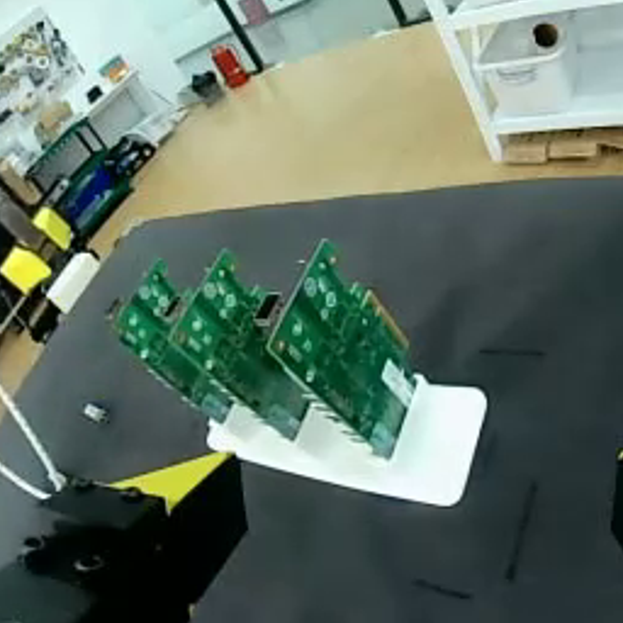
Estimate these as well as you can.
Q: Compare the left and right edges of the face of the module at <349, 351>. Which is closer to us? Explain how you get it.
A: Normal (right, down, forward): [0.76, 0.03, -0.65]
Result: left
